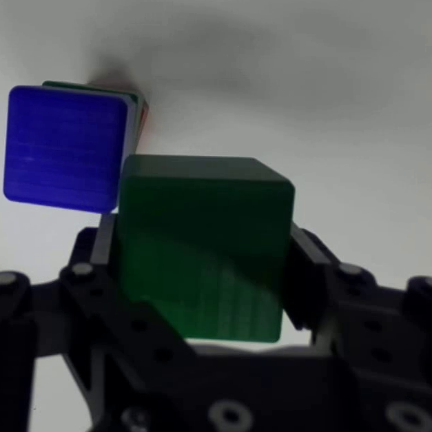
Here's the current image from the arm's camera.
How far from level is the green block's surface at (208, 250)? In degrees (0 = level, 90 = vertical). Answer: 3°
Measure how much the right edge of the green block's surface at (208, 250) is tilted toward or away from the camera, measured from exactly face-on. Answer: 7° away
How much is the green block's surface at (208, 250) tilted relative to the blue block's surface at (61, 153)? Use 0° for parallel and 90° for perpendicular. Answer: 6°
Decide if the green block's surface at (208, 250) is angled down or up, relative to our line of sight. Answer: down
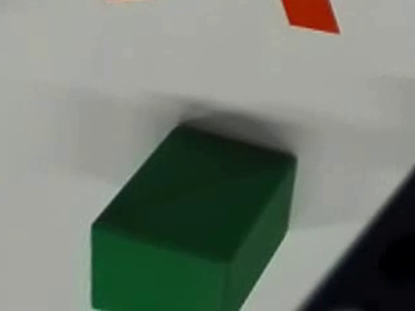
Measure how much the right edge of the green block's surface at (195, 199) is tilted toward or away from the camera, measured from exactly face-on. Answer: 2° toward
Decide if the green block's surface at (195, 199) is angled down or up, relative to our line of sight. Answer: up
